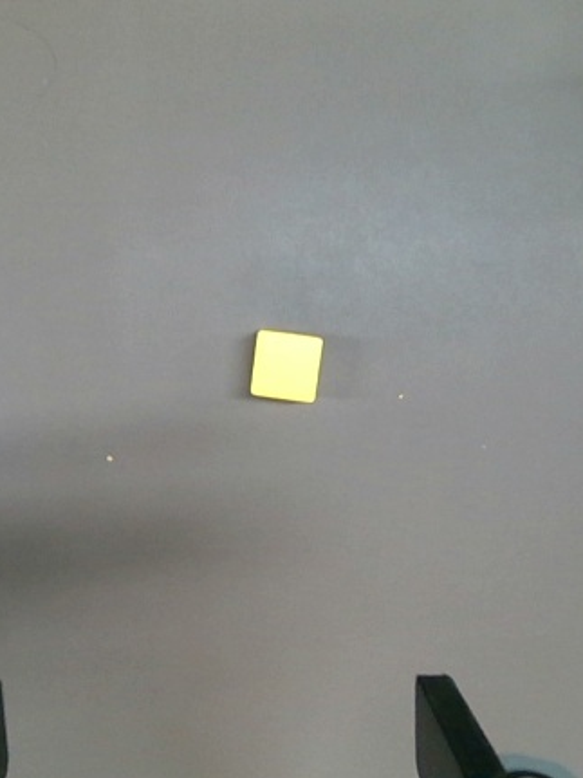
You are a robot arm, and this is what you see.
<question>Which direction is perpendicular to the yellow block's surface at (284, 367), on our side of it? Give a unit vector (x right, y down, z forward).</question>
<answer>x=0.01, y=0.20, z=-0.98</answer>
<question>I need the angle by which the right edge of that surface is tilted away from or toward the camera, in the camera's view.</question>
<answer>0°</answer>
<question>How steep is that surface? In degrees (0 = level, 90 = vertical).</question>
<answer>6°</answer>
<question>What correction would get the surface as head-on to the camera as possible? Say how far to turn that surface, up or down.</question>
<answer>turn it 10° up</answer>
